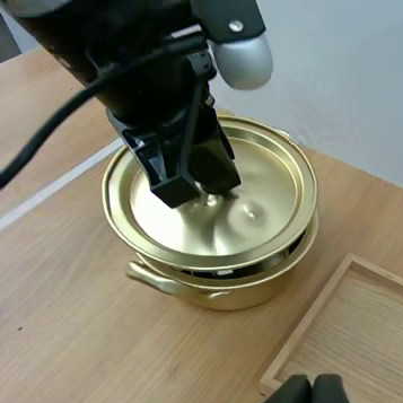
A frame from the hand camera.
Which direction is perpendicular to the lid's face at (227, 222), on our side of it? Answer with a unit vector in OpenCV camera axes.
x=-0.08, y=-0.66, z=-0.75
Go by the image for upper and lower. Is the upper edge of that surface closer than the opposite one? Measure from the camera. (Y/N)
N
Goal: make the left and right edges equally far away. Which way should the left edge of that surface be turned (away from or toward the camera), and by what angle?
Turn it toward the camera by 3°
